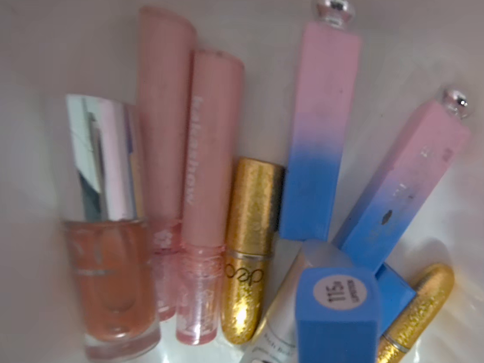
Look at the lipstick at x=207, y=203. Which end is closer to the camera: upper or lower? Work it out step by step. Ends: lower x=196, y=345; upper x=219, y=50
Axis, upper to lower (right, down, forward): x=-0.14, y=0.98, z=0.12
Result: The upper end
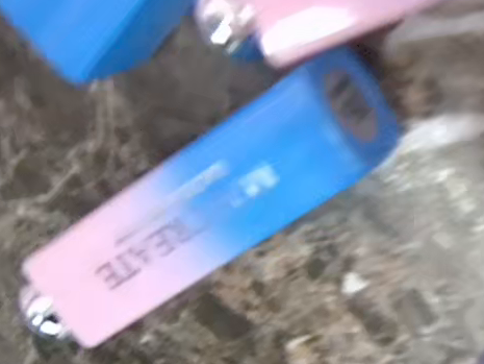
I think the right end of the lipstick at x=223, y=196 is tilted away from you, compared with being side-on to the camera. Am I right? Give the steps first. Ends: right x=378, y=86; left x=34, y=331
Axis, left to right (right, down, forward): x=0.64, y=-0.46, z=-0.61
Result: No
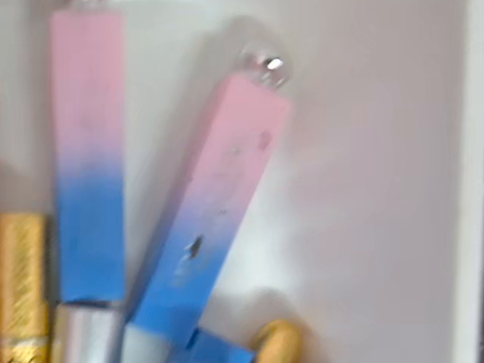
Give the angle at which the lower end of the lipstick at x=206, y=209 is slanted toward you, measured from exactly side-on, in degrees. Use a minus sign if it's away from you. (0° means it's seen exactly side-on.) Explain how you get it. Ends: lower x=158, y=337; upper x=264, y=51
Axis, upper to lower (right, down, forward): x=-0.34, y=0.91, z=-0.24
Result: 11
